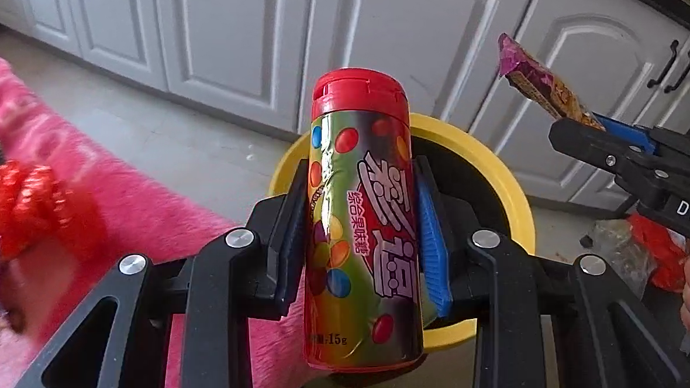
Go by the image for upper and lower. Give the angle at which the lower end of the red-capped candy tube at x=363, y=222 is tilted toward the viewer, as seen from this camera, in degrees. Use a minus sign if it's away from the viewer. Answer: 14
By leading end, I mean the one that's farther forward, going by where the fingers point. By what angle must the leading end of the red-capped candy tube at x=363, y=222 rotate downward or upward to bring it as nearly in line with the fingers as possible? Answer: Turn it 42° downward.
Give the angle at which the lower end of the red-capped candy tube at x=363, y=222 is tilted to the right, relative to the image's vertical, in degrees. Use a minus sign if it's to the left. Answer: 0
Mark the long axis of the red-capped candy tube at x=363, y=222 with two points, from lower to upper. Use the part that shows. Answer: x=362, y=374 and x=364, y=68
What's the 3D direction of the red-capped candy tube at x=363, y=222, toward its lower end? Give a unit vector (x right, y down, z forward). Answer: (-0.03, 0.96, -0.27)
